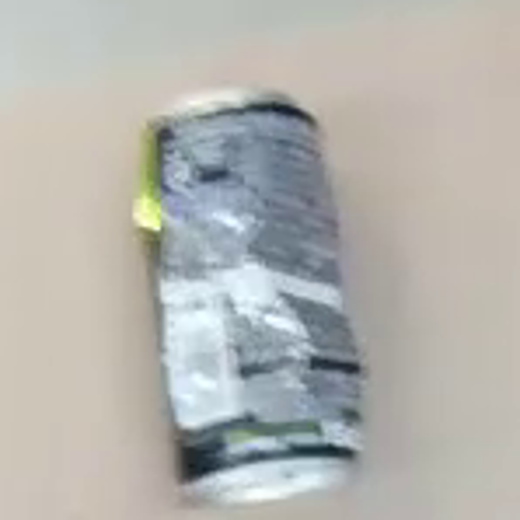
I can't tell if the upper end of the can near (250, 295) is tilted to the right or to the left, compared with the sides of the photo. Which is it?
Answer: To the left.
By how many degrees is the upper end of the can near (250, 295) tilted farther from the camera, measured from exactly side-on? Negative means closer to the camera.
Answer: 17
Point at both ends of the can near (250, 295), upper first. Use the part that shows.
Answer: (221, 92) and (282, 497)
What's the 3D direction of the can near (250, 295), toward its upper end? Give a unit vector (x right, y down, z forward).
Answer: (-0.15, -0.94, 0.30)
